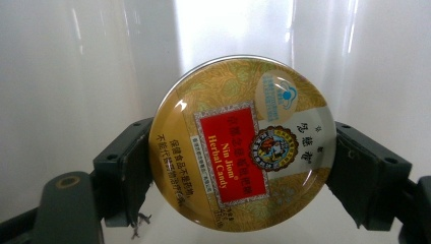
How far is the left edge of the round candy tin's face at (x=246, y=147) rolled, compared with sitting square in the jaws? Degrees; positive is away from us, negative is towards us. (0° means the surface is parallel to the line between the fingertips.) -1
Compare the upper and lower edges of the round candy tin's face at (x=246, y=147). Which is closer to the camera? Upper
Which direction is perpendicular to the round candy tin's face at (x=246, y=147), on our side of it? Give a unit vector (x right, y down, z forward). x=0.03, y=0.25, z=-0.97
